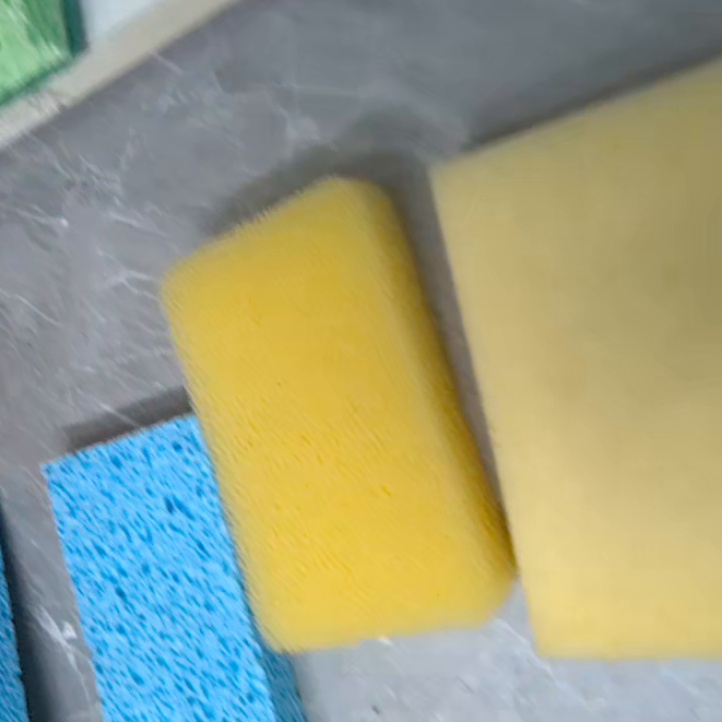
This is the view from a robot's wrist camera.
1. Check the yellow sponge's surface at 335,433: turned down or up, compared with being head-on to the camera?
down
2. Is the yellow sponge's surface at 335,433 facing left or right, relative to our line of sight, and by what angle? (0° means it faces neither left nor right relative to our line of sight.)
left by 24 degrees
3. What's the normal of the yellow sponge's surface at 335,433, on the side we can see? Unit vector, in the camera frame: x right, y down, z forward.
[-0.36, 0.09, -0.93]
